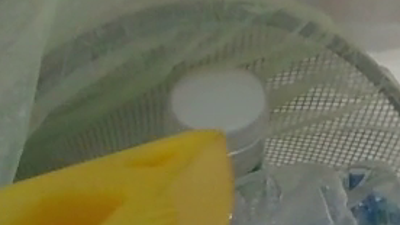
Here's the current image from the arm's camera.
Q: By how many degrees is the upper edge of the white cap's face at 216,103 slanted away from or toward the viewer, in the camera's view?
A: 30 degrees away
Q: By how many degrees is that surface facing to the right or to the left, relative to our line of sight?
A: 13 degrees right
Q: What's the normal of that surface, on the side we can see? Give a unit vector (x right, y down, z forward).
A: [0.18, -0.48, -0.86]
